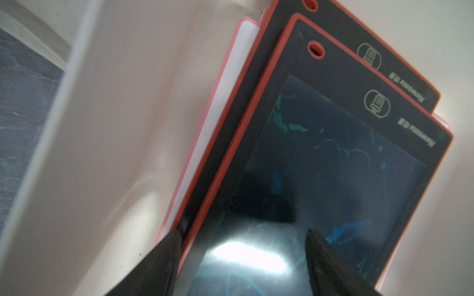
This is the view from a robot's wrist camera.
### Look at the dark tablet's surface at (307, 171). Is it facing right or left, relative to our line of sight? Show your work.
Normal (right, down, forward): (0.18, 0.14, -0.97)
Result: Right.

